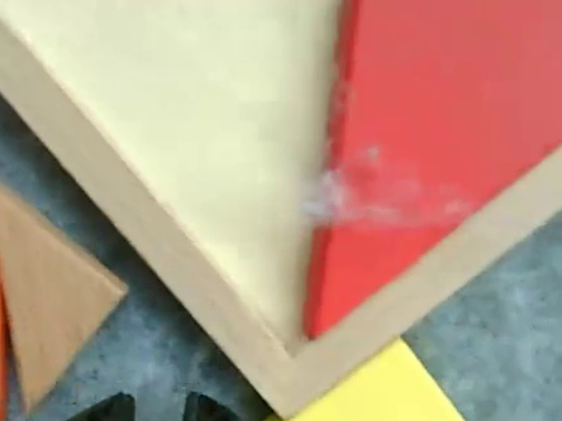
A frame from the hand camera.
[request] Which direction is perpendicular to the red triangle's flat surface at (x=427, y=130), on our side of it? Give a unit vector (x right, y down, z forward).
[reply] x=0.16, y=0.08, z=-0.98
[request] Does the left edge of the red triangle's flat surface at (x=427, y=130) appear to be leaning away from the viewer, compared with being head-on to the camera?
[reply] No
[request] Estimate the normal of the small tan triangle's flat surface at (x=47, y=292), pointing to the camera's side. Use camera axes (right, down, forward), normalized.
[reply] x=0.14, y=0.05, z=-0.99
